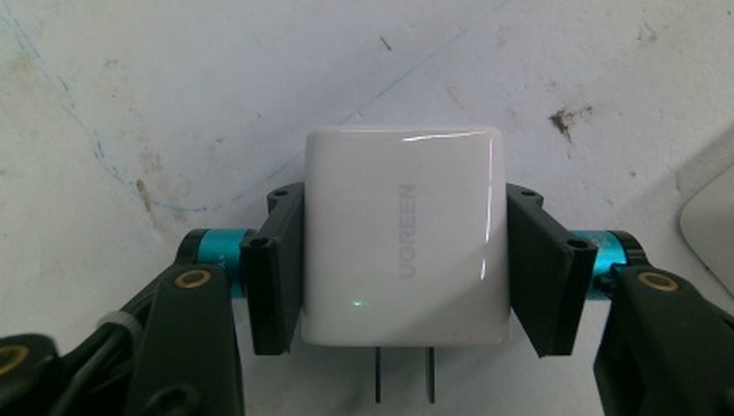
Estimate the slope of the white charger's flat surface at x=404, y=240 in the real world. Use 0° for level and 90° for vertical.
4°

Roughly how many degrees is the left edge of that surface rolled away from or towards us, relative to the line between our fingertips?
away from us by 1°

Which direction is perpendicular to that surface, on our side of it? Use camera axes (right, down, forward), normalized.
(-0.03, -0.05, -1.00)

